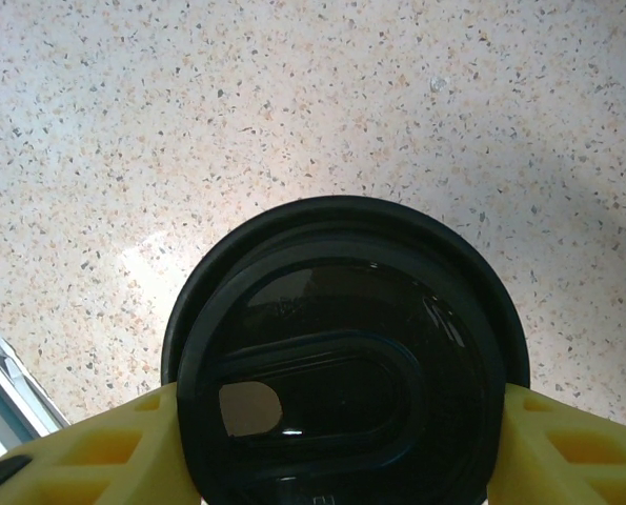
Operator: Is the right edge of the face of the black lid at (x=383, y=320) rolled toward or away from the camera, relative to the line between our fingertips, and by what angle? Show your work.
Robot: Normal (right, down, forward): (-0.15, 0.03, -0.99)
Line between the fingertips: (1.00, -0.01, -0.07)
Result: 5° toward.
